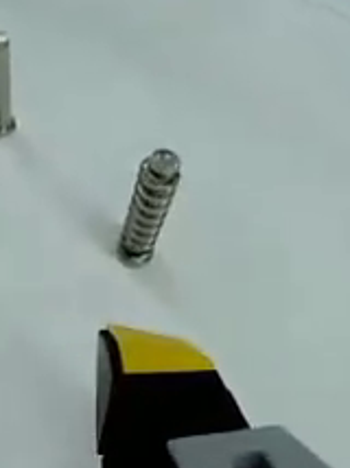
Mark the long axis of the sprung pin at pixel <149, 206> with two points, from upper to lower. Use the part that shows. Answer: <167, 149> and <128, 262>
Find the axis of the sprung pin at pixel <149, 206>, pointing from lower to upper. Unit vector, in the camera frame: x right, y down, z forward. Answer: x=0.26, y=-0.58, z=-0.77
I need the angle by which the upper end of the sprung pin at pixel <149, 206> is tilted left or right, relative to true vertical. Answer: 0°
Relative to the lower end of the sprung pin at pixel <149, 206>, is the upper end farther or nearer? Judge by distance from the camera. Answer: nearer
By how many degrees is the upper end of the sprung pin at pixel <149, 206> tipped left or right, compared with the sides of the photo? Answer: 19° right
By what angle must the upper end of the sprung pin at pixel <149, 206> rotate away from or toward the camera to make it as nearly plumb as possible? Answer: 0°
